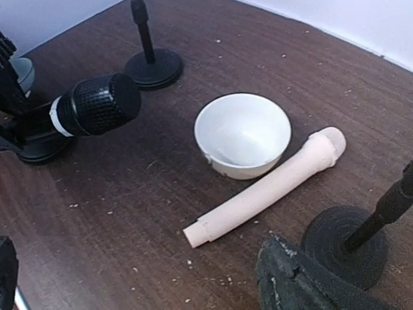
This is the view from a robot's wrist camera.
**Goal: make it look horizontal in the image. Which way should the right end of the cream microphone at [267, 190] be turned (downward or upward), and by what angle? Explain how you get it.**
Ends: right [342, 133]; left [187, 238]
Result: Turn it 34° down

